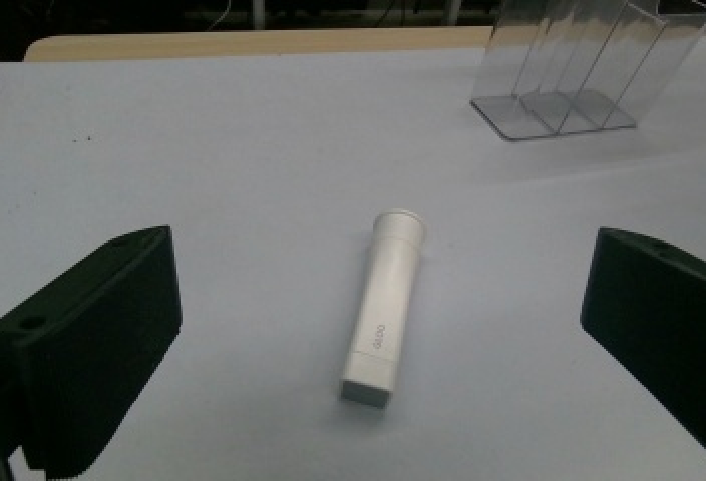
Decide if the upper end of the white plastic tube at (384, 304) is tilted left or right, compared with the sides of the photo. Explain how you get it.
Ends: upper (405, 210); lower (361, 403)
Result: Right.
